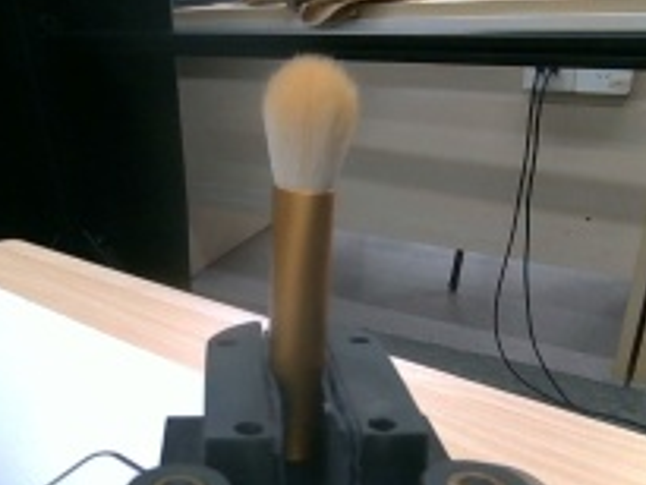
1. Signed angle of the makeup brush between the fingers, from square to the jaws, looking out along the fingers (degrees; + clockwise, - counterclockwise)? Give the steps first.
Ends: lower column 293, row 461; upper column 312, row 58
Axis, upper to lower (right, down, forward): [-0.05, 0.98, 0.17]
Fingers: [-0.14, -0.17, 0.98]
Result: 0
